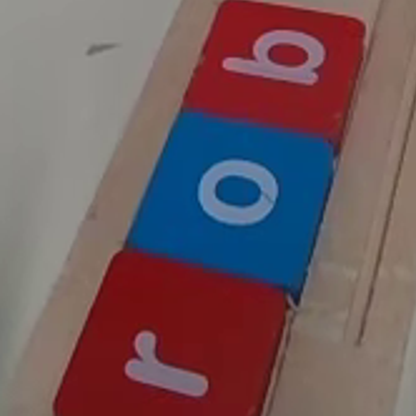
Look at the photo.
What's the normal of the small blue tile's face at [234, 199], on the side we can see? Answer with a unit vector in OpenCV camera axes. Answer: x=-0.06, y=-0.53, z=-0.85
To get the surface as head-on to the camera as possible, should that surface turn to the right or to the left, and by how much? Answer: Turn it right by 3 degrees
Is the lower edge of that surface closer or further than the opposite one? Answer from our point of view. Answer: Closer
